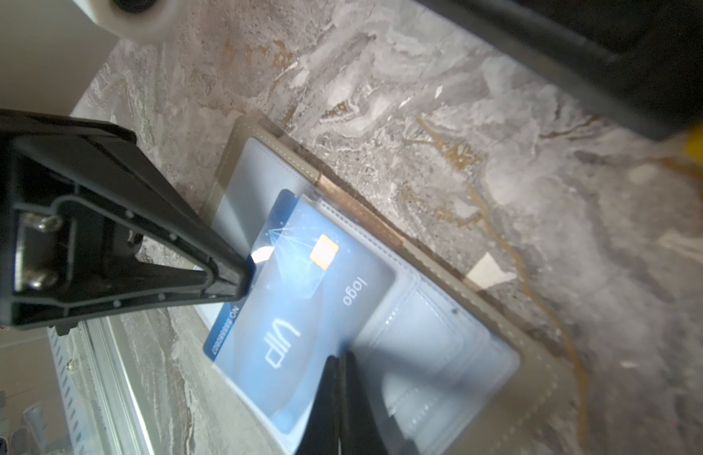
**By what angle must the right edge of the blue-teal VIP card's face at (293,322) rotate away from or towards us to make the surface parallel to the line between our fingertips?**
turn it 24° away from us

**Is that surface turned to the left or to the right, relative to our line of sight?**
to the left

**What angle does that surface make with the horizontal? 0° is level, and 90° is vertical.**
6°

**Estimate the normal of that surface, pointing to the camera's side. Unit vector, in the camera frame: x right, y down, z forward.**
x=-0.35, y=0.00, z=-0.94

